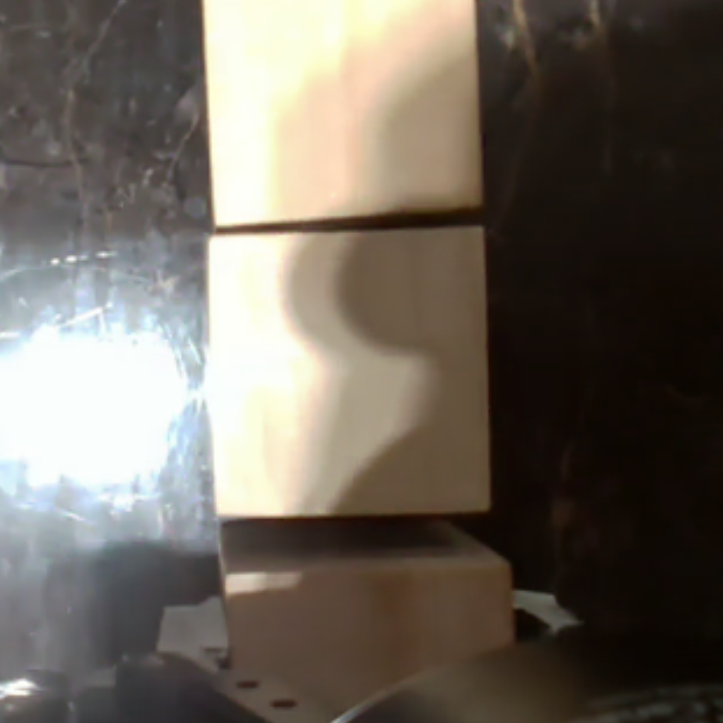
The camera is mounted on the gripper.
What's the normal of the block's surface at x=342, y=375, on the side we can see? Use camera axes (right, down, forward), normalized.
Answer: [0.15, 0.00, -0.99]
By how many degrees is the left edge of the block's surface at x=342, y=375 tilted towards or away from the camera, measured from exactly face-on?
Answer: 8° towards
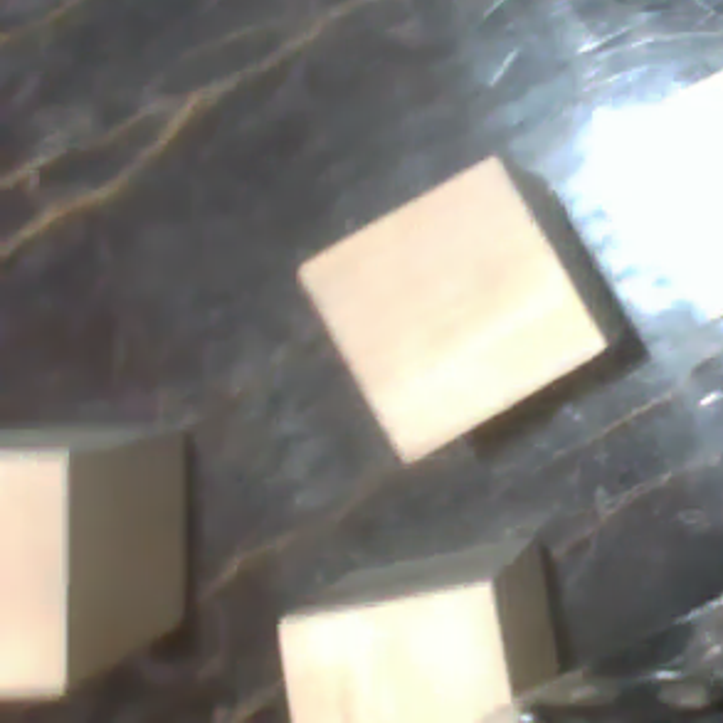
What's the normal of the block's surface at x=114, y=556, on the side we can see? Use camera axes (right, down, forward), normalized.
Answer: [0.85, 0.00, -0.53]
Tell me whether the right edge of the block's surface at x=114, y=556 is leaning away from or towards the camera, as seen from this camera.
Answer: away
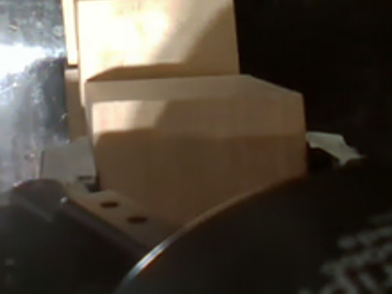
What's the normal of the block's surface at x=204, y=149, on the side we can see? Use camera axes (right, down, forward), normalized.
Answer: [0.12, 0.08, -0.99]
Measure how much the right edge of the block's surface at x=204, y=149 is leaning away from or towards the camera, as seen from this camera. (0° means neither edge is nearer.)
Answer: 7° away
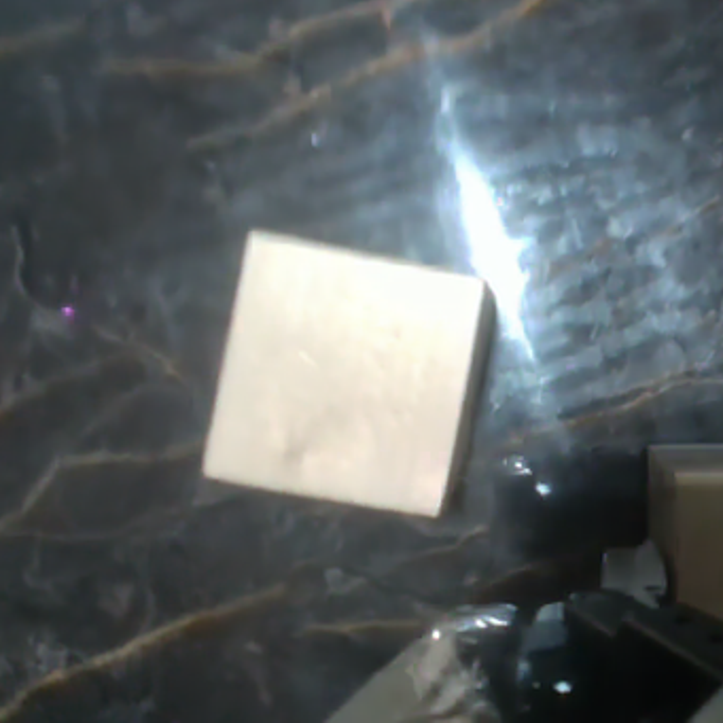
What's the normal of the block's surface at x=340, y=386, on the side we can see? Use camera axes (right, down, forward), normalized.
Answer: [-0.17, 0.02, -0.99]
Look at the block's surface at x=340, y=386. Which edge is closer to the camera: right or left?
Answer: right
